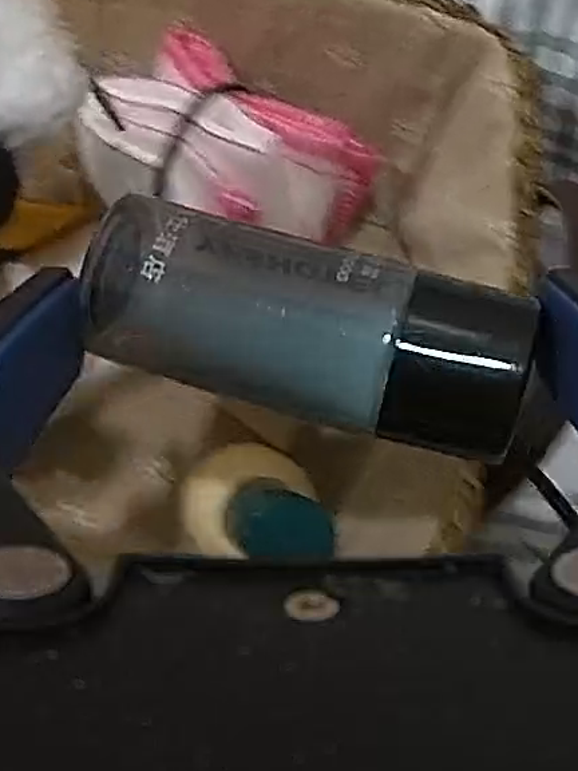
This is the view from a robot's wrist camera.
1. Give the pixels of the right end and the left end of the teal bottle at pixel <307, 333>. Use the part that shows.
<534, 389> and <81, 267>
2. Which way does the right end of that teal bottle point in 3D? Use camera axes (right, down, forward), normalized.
x=0.95, y=0.27, z=-0.14
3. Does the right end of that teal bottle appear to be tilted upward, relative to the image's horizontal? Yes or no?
No.
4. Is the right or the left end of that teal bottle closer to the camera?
Right.
